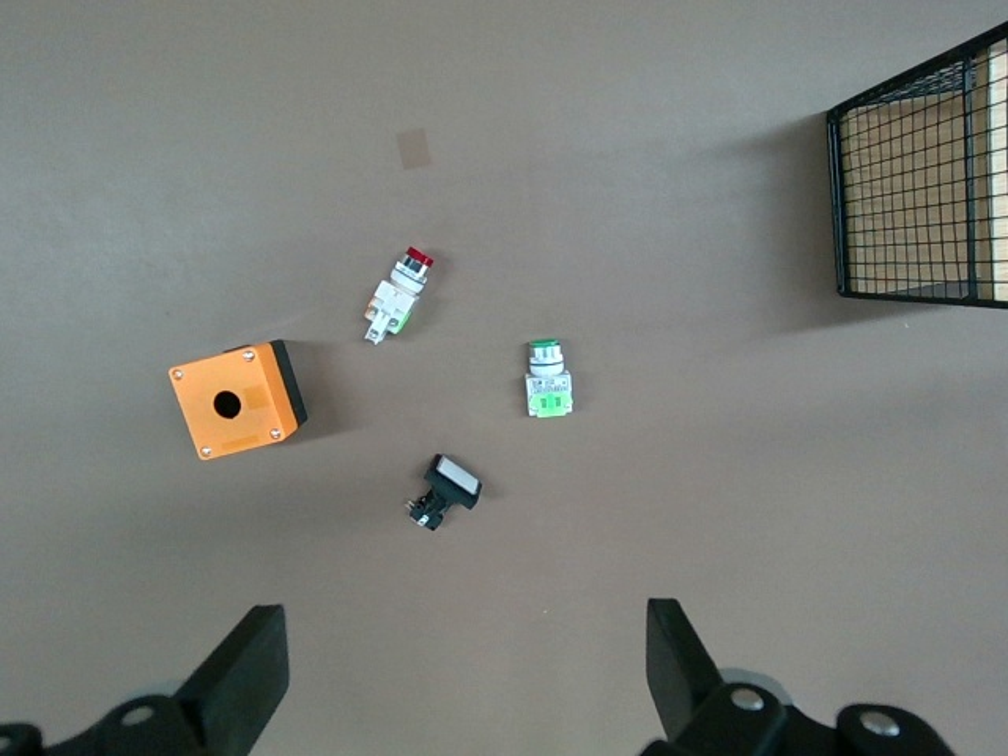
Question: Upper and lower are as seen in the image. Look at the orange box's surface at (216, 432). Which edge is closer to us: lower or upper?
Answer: upper

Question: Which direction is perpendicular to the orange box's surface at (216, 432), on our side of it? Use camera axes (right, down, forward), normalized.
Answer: [0.03, 0.16, -0.99]

